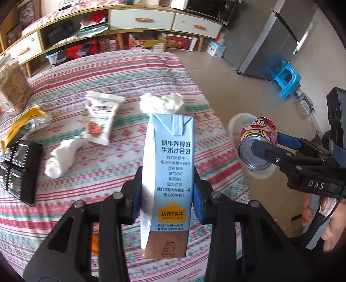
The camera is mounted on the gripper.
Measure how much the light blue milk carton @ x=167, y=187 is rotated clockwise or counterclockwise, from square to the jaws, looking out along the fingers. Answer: Clockwise by 4 degrees.
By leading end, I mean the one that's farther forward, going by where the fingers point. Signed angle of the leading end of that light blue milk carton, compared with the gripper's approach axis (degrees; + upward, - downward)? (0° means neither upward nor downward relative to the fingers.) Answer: 59
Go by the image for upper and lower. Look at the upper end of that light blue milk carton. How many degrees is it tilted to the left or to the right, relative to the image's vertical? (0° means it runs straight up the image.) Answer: To the right by 4 degrees.
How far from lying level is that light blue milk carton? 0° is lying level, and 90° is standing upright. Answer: 13 degrees.
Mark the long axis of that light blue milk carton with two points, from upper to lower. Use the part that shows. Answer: x=171, y=114 and x=162, y=259
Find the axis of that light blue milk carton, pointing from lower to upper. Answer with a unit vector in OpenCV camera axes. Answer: [0.05, -0.97, 0.24]
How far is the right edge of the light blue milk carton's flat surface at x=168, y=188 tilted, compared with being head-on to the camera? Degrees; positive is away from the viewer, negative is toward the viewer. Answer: 7
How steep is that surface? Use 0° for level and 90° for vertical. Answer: 14 degrees.
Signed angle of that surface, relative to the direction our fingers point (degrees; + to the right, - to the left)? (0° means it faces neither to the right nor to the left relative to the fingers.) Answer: 6
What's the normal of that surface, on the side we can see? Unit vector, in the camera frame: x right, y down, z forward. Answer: [0.15, -0.23, -0.96]
